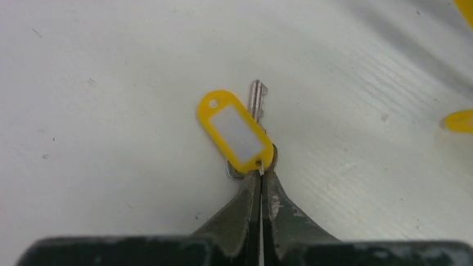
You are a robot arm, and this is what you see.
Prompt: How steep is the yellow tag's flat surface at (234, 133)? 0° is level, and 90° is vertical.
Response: 2°

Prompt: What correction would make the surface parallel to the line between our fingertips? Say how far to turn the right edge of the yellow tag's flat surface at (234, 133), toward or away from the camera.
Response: Turn it 1° toward the camera

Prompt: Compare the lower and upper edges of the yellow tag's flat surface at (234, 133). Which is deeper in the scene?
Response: Upper

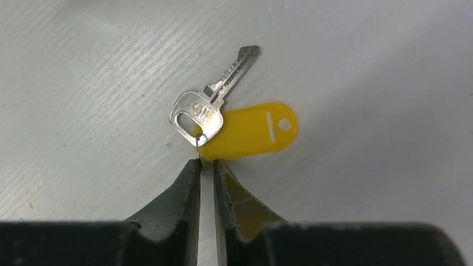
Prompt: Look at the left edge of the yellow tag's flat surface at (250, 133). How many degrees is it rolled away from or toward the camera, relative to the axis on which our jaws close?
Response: 8° away

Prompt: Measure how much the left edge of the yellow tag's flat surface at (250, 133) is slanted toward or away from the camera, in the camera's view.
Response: 0°

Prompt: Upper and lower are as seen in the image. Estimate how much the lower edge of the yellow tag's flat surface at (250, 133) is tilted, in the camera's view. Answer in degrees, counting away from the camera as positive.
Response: 8

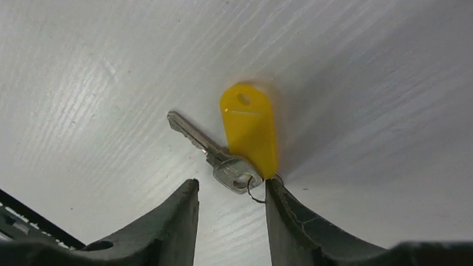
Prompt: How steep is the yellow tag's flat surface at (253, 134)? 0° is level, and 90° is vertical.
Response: 2°

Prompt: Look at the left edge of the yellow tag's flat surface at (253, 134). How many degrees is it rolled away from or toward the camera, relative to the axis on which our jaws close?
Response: 16° away

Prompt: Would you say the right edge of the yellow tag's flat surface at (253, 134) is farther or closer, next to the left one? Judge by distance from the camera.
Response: Closer

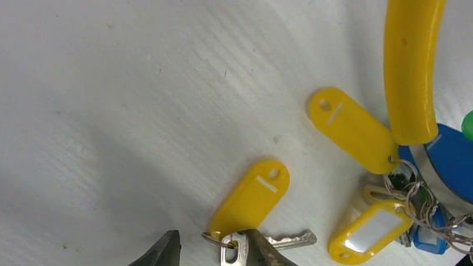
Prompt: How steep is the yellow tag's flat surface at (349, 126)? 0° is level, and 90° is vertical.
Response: 12°

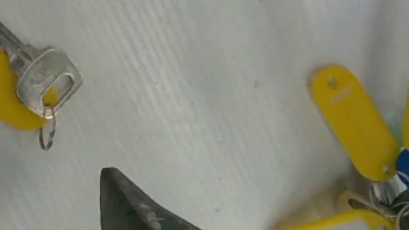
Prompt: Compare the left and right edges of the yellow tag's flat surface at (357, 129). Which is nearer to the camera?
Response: Left

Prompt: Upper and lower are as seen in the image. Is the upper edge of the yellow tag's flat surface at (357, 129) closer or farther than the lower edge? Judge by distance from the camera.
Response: Closer

